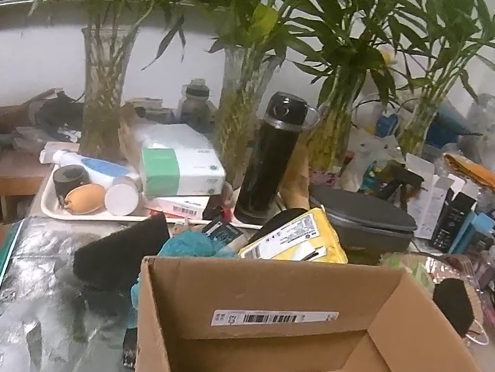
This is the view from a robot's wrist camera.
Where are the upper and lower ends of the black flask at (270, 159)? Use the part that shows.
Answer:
(295, 96) and (246, 223)
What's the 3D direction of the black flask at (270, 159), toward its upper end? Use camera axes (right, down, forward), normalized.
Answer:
[0.30, -0.86, -0.41]
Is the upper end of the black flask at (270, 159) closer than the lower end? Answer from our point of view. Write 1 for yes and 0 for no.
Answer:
1
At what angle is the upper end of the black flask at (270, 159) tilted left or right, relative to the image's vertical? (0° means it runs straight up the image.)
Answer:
21° right
